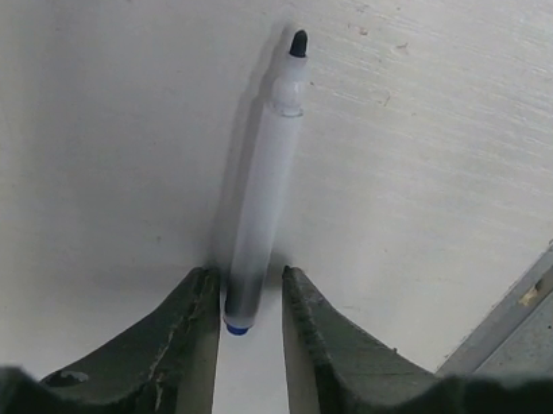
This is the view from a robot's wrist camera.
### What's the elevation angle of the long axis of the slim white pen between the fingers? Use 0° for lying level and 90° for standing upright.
1 deg

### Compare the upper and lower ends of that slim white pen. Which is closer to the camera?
the upper end

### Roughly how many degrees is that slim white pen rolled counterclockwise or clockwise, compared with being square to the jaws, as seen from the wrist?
clockwise by 10 deg

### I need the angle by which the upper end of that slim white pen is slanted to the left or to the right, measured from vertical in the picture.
to the right by 13 deg

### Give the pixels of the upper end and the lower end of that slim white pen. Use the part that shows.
301,30 and 233,334

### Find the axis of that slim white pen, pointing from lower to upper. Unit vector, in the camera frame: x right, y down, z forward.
[0.19, -0.81, -0.55]

